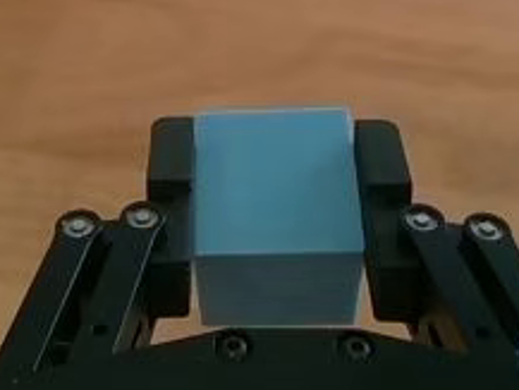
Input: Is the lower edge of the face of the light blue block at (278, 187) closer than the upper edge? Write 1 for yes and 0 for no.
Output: 1
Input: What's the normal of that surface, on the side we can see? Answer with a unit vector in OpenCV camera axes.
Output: [-0.01, -0.54, -0.84]
